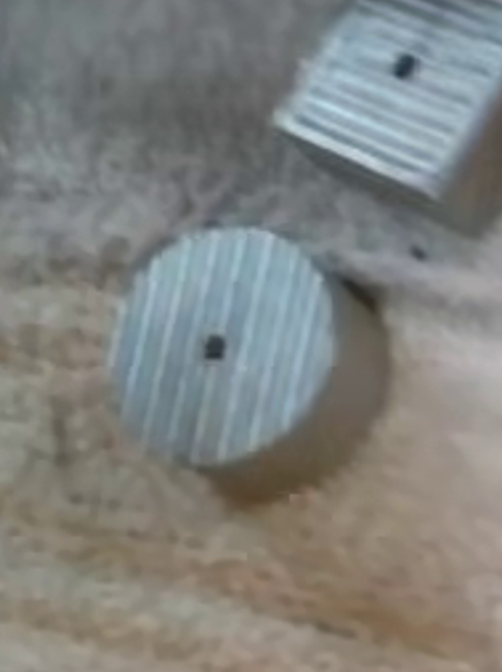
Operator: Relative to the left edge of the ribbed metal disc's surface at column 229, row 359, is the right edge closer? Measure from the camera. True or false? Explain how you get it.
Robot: Normal (right, down, forward): [-0.45, -0.27, -0.85]
Result: true
